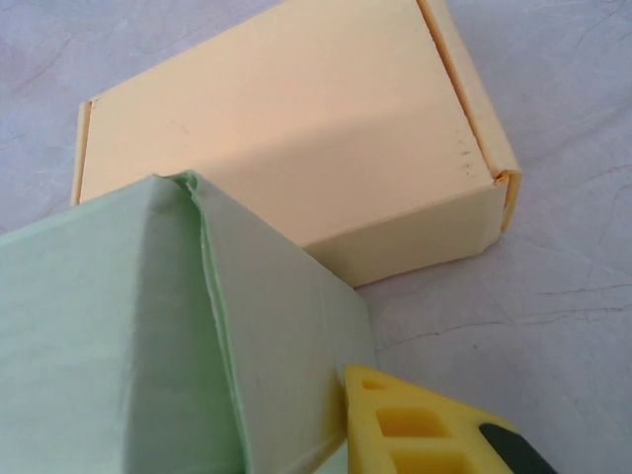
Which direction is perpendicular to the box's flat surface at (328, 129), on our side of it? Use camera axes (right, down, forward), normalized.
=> (-0.35, -0.33, -0.87)
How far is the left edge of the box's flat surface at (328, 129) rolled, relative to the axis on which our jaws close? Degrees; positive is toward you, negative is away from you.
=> -20
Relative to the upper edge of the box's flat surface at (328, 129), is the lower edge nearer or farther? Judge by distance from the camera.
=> nearer
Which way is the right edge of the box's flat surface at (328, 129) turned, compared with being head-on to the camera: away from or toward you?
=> toward
